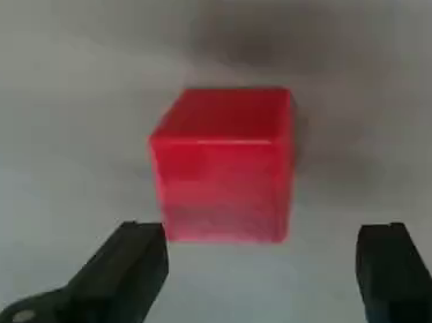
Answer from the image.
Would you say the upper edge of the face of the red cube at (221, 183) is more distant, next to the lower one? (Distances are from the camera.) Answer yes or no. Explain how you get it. Normal (right, down, forward): [-0.20, 0.51, -0.84]
Result: No.
